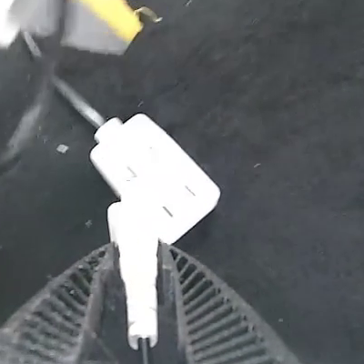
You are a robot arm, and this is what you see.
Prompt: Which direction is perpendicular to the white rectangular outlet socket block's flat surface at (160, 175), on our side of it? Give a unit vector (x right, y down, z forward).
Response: (0.04, -0.19, -0.98)

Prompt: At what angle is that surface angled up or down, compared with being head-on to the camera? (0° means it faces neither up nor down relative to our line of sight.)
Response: 12° up

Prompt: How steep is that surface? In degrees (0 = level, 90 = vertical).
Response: 1°

